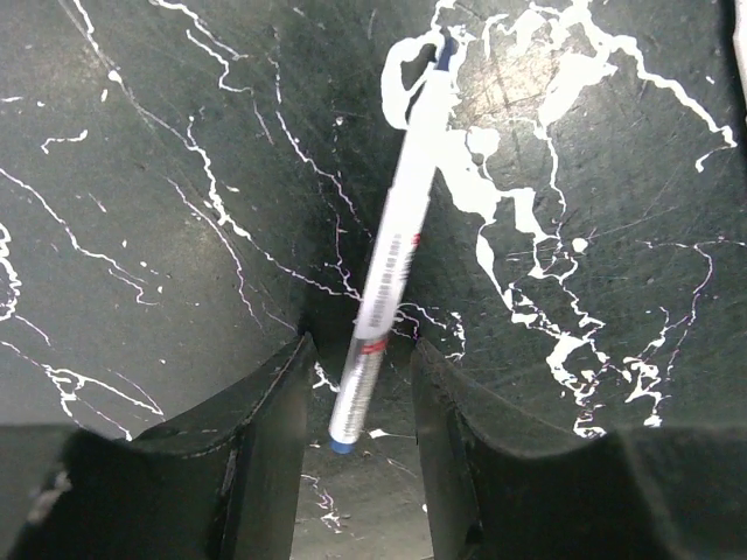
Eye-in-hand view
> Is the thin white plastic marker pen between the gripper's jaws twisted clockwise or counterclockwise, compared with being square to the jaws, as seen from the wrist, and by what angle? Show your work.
Ends: upper [451, 37]; lower [339, 452]
Axis, lower to upper (right, down, forward): (0.21, -0.85, -0.49)
Fingers: (0.00, -0.76, 0.65)
Result: 13° clockwise
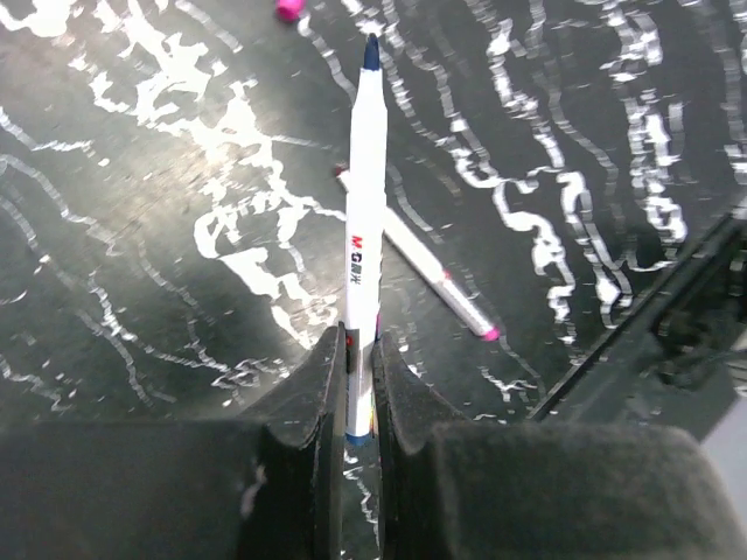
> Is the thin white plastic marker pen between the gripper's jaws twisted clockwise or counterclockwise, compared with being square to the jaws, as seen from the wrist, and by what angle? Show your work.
Ends: upper [373, 35]; lower [357, 444]
Axis, lower to upper (right, down, forward): (0.04, -0.84, -0.54)
Fingers: (0.00, -0.76, 0.65)
Result: 2° clockwise
